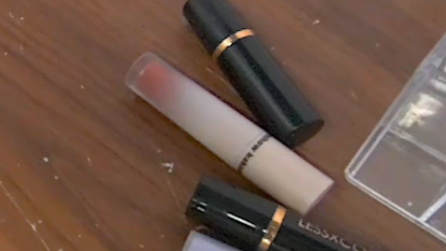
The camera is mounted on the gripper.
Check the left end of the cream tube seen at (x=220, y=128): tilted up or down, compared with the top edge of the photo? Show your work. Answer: Ends: left (x=133, y=63); right (x=318, y=201)
Result: up
